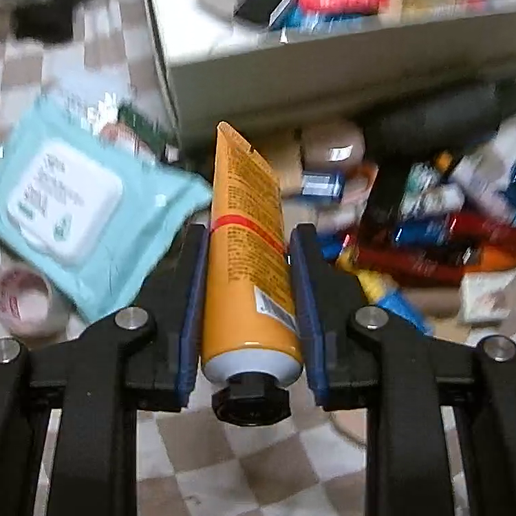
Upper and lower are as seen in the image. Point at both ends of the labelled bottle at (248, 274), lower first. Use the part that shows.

(257, 425) and (239, 121)

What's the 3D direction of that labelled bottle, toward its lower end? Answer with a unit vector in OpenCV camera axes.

(0.06, 0.70, -0.71)

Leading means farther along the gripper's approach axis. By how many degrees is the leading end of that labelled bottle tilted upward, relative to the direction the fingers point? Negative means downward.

12

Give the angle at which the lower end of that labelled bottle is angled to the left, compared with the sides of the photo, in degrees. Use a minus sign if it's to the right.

-3

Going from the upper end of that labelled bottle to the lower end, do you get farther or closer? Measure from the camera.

Closer

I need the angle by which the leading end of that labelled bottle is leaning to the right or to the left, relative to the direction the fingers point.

2 deg left

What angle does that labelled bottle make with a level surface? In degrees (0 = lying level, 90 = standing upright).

35 deg

